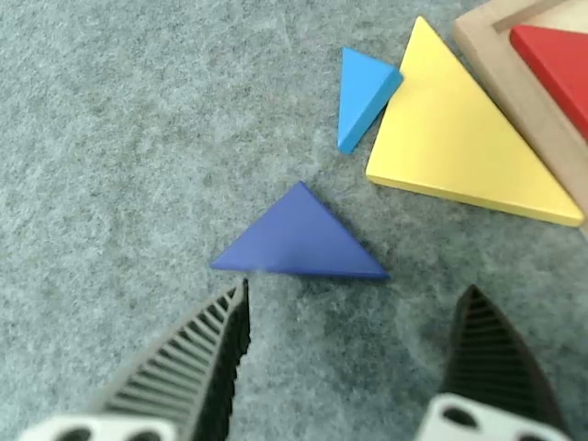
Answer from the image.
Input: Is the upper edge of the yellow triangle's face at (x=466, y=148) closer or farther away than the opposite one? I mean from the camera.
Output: Farther away.
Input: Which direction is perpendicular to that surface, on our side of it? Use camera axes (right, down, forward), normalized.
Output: (-0.28, -0.30, -0.91)
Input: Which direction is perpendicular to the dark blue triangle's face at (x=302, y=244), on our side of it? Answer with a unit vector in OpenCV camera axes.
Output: (-0.32, -0.23, -0.92)
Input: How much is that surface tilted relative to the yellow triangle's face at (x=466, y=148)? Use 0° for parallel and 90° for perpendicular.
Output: 4 deg.
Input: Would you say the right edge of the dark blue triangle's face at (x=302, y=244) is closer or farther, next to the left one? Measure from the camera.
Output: Closer.
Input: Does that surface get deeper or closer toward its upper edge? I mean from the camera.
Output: Deeper.
